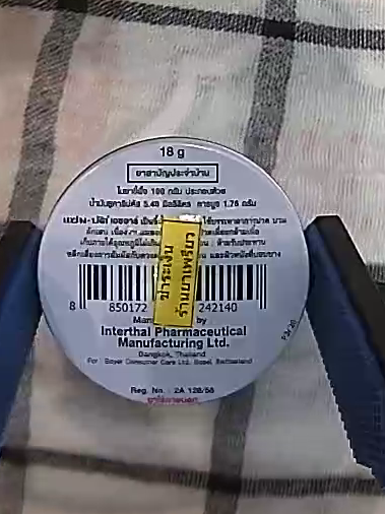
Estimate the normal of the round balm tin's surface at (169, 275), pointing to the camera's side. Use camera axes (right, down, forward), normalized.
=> [0.03, 0.10, -0.99]
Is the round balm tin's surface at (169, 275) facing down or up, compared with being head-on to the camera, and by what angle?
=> down by 8 deg
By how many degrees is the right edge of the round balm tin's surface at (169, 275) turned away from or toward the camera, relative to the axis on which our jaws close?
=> 0 deg
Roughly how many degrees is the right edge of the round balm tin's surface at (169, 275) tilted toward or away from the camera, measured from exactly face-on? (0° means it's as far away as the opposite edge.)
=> 0 deg
